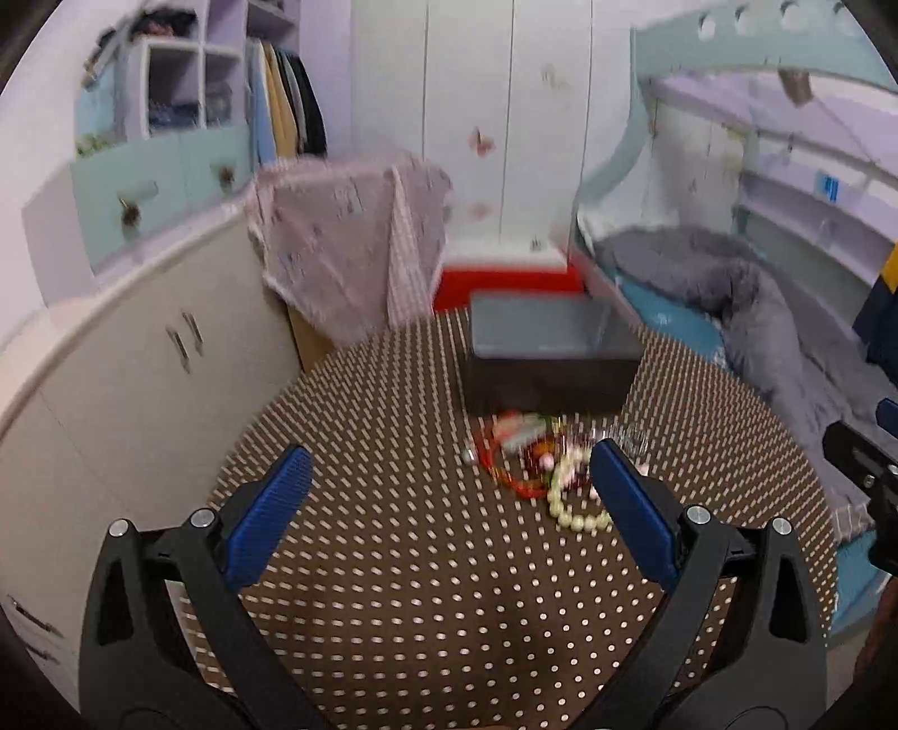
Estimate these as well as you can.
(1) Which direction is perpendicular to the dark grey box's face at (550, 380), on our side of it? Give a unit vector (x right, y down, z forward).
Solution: (-0.04, 0.61, -0.79)
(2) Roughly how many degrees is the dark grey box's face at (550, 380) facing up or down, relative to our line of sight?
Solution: 41 degrees down
